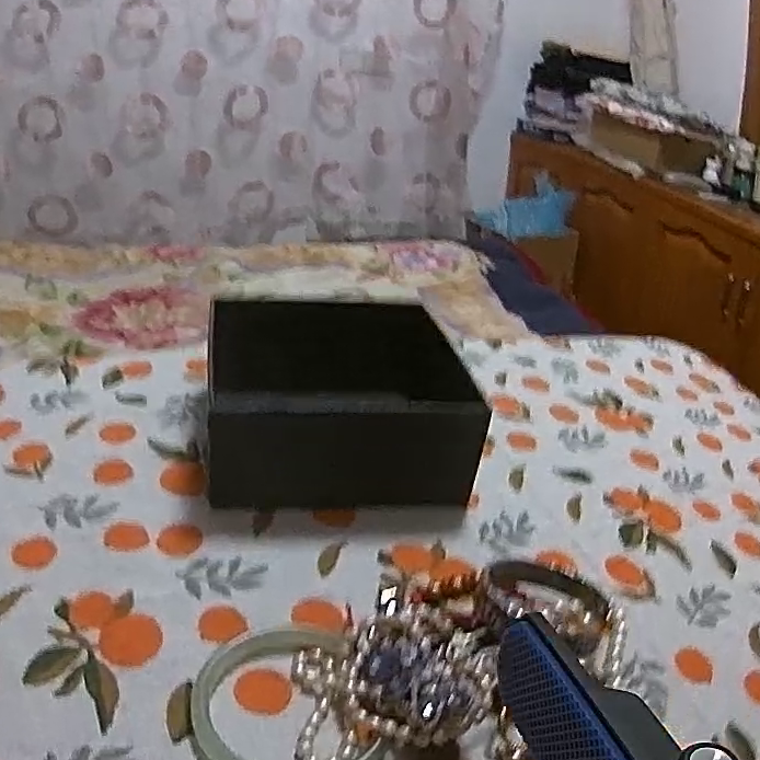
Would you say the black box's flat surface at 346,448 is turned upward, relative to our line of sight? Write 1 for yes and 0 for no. 0
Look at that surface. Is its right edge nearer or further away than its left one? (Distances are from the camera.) further away
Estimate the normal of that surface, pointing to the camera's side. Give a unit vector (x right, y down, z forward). [0.23, 0.50, -0.83]
